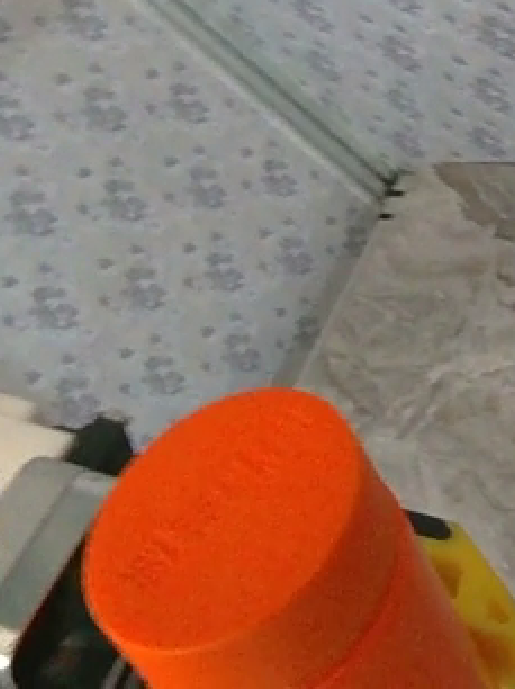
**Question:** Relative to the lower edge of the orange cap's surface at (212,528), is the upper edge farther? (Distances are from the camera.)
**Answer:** yes

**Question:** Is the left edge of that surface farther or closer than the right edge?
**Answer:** farther

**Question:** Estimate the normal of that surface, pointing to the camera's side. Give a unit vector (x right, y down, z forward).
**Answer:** x=-0.32, y=-0.66, z=-0.67

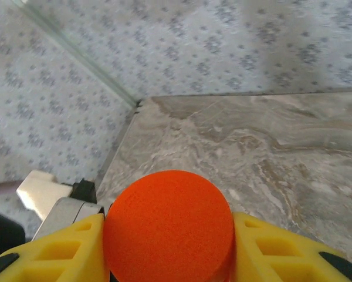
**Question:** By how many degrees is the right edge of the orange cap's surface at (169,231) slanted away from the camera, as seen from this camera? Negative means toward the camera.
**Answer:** -5

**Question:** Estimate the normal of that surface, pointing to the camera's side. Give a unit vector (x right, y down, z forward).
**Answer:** x=-0.06, y=-0.60, z=-0.80

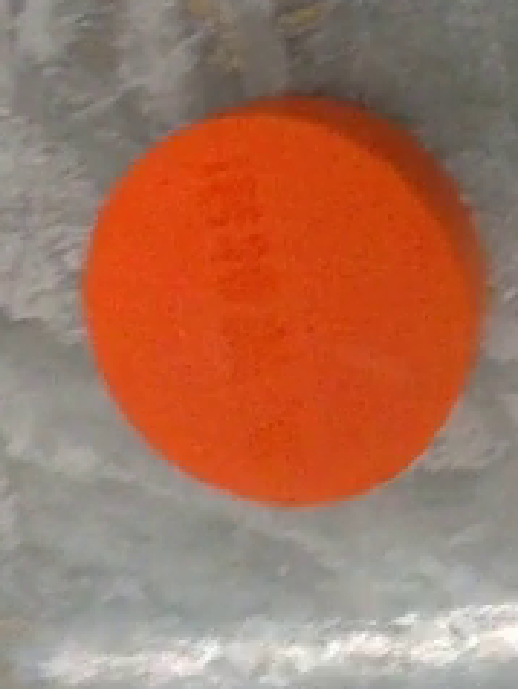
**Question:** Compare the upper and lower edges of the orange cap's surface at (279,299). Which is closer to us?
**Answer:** upper

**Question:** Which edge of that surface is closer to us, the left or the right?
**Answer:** right

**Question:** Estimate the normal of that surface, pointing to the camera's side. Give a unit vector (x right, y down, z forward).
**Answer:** x=-0.30, y=0.31, z=-0.90

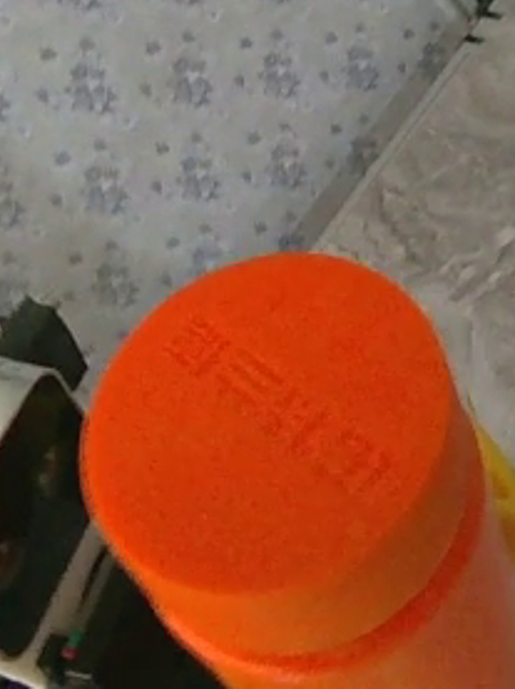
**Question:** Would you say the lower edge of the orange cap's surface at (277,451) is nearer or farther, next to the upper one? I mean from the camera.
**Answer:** nearer

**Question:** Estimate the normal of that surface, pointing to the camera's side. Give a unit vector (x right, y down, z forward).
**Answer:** x=-0.24, y=-0.51, z=-0.82

